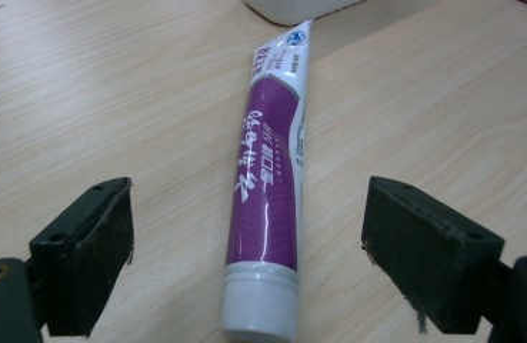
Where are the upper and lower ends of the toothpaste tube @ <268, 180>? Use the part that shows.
<283, 20> and <253, 342>
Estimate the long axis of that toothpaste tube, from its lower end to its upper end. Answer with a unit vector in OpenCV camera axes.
(0.09, -0.80, 0.59)
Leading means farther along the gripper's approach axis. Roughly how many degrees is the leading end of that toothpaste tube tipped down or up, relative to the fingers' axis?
37 degrees up
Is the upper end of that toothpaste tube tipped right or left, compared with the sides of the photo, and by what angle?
5 degrees right
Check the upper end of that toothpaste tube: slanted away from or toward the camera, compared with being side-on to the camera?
Away from the camera
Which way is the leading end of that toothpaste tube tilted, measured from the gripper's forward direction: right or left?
Right
